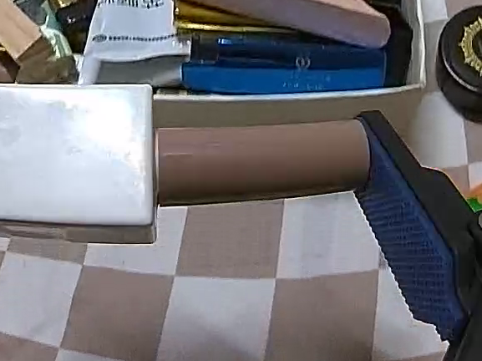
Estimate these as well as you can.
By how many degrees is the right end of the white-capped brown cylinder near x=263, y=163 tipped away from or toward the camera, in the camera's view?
away by 15°
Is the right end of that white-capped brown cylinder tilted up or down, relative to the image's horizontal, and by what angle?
up by 4°
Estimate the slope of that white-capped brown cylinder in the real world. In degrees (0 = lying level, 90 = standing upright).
17°
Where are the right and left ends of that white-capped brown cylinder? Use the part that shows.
x=369, y=154 and x=156, y=167
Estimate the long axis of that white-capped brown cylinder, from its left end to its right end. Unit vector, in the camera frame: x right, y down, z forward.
x=0.98, y=-0.05, z=0.20
